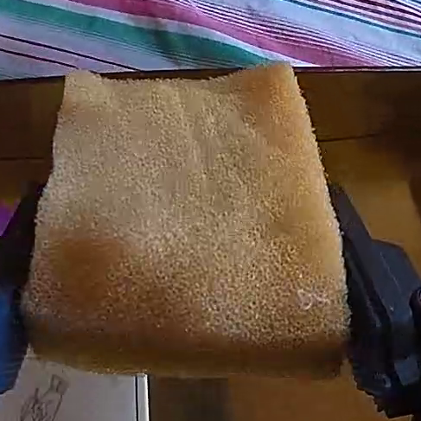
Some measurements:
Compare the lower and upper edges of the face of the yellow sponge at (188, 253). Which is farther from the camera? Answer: The upper edge.
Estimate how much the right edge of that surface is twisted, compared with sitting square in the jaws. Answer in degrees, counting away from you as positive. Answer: -2
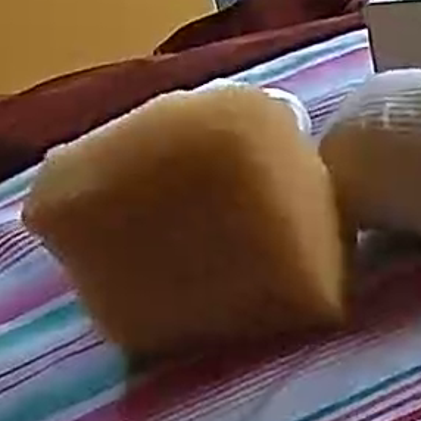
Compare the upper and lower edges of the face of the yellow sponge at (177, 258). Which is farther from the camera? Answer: The lower edge.
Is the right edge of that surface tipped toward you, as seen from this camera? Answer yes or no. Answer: Yes.
